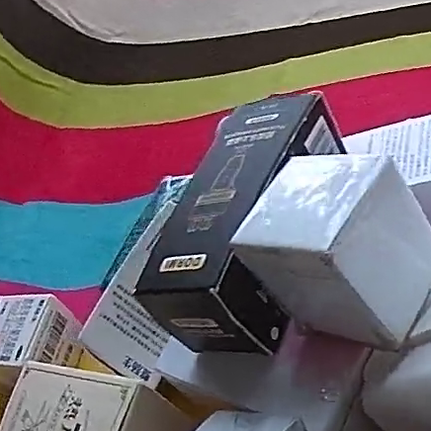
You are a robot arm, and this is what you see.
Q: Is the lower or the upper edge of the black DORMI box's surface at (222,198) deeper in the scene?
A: Upper.
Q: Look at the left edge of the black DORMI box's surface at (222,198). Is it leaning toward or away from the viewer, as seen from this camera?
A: Away.
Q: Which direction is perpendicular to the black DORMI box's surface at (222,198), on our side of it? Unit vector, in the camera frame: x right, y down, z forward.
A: (-0.53, -0.64, -0.56)
